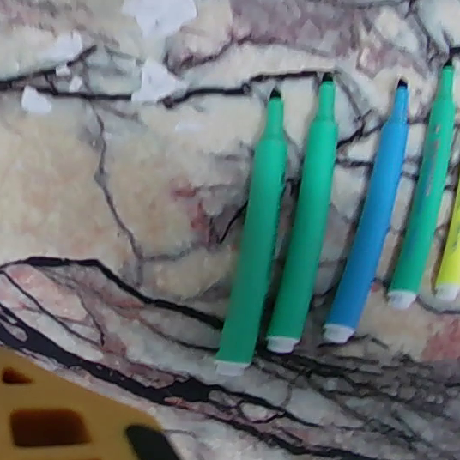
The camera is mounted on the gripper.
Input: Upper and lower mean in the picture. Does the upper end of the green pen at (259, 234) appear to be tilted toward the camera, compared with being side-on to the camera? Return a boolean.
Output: false
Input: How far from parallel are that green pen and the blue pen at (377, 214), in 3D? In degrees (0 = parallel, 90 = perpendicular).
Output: 12°
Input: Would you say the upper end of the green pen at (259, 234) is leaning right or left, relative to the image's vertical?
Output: right
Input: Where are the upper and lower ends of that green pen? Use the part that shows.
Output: (274, 89) and (228, 375)
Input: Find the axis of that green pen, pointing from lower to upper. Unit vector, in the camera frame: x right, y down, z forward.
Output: (0.13, -0.97, 0.20)
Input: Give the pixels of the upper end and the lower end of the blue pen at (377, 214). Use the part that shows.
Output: (402, 80) and (334, 343)
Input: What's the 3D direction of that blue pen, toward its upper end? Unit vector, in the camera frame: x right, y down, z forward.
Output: (0.33, -0.91, 0.23)
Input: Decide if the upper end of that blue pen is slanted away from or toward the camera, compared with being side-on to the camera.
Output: away
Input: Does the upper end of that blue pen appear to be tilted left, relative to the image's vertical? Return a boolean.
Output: false
